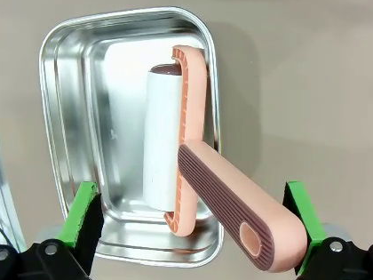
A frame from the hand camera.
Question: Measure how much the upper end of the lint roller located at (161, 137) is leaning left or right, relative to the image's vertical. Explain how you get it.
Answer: Ends: upper (164, 63); lower (159, 210)
Result: right by 2°

